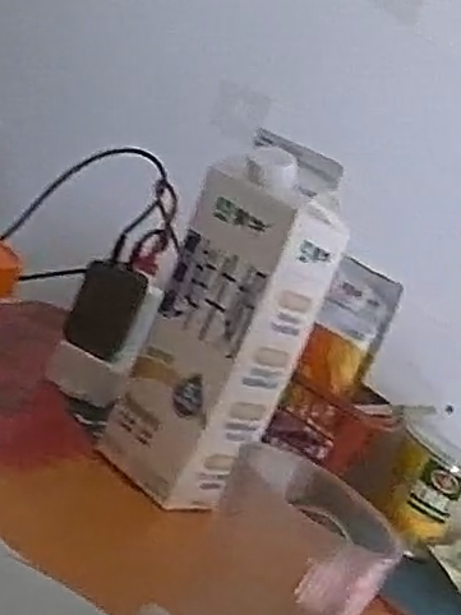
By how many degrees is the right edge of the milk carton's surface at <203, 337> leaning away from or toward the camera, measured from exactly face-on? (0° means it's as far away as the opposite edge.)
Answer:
Toward by 33°
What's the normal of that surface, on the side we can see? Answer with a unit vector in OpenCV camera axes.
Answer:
[-0.52, -0.11, -0.85]
